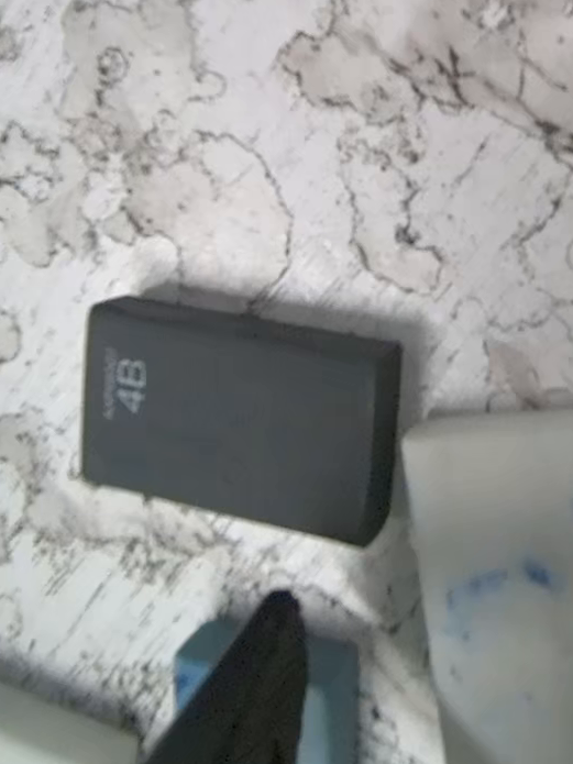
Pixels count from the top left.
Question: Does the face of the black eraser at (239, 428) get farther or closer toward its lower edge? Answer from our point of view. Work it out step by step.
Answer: Normal (right, down, forward): x=-0.44, y=0.25, z=-0.86
Result: farther

